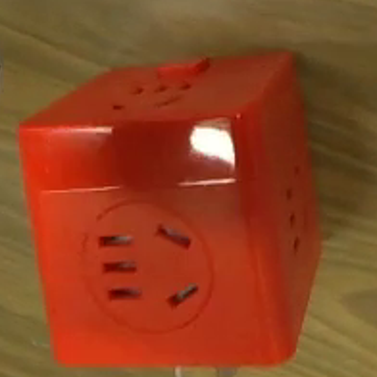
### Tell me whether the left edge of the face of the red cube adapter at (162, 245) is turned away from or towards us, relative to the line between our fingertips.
away from us

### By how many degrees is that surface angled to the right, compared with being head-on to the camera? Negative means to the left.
-19

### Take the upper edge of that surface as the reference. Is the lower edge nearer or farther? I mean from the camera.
farther

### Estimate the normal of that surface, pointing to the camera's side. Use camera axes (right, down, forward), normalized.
[-0.27, 0.34, -0.90]

